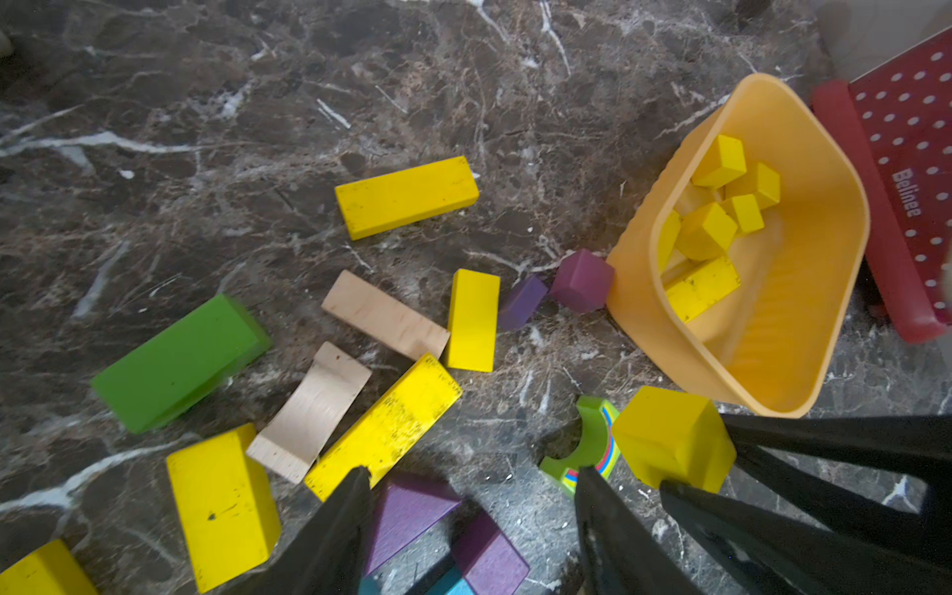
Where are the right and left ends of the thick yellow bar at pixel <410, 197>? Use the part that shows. <475, 176> and <344, 218>
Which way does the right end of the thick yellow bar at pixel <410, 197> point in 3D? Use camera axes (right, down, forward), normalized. (0.86, -0.37, 0.35)
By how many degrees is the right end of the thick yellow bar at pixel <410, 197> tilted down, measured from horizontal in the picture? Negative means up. -18
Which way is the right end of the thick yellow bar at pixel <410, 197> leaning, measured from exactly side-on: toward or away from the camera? away from the camera
